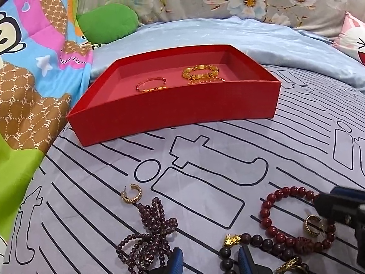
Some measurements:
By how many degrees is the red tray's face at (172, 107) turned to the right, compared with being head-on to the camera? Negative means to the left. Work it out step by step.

Normal (right, down, forward): [0.07, 0.63, -0.77]
Result: 1

